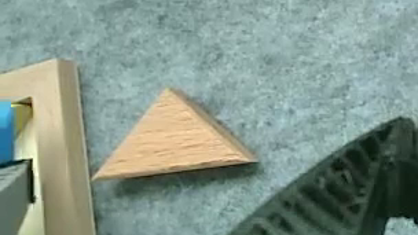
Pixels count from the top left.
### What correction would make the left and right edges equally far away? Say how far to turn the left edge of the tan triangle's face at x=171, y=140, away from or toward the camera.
turn it toward the camera by 31°

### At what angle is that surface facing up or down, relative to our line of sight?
up by 4°

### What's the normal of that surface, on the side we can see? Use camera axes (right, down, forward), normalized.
x=-0.47, y=-0.08, z=-0.88

